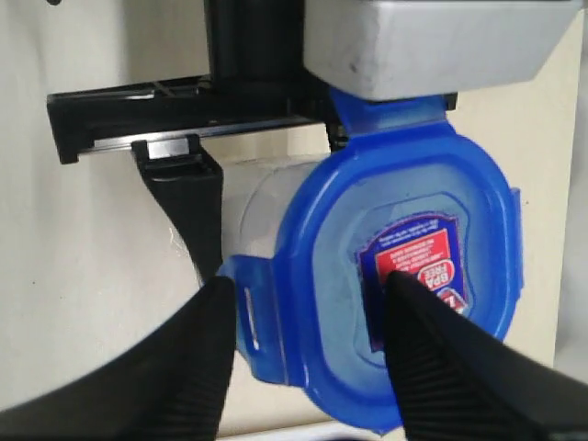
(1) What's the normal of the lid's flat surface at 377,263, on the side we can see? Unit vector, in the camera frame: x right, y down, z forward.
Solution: (0.45, 0.17, -0.88)
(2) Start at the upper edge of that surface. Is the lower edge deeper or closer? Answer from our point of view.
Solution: Deeper
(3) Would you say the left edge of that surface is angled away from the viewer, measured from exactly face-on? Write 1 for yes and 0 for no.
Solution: 0
